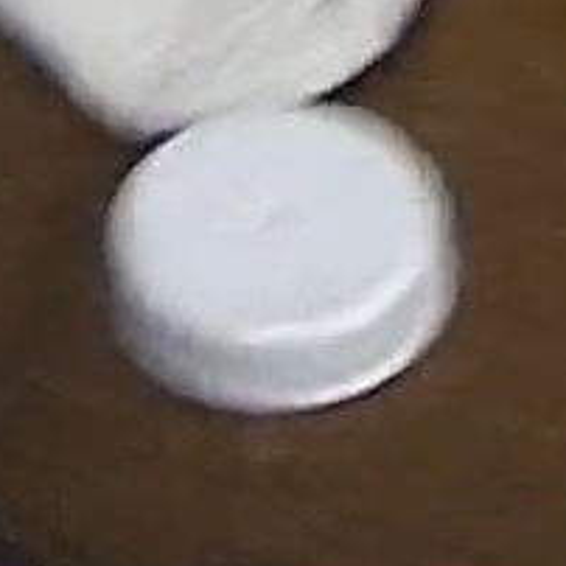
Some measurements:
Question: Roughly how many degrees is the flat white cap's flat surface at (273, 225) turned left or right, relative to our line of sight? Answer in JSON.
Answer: {"direction": "left", "degrees": 7}

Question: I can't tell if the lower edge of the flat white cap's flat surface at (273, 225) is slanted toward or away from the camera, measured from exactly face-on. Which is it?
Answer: toward

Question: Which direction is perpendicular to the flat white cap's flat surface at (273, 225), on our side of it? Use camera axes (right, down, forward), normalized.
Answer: [-0.10, -0.59, -0.80]

